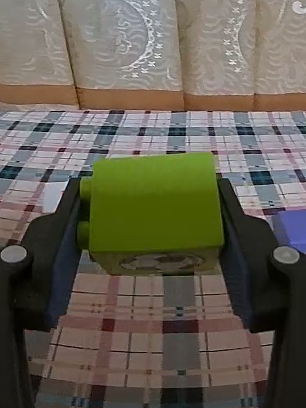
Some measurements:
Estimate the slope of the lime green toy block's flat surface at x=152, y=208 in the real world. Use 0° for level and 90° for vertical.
30 degrees
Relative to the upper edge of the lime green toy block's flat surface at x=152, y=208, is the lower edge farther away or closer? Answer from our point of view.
closer
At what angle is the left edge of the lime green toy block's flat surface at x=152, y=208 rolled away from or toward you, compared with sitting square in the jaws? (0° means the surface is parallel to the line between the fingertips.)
away from me by 2 degrees
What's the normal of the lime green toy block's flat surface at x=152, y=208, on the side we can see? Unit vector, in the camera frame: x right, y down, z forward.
[-0.01, -0.39, -0.92]
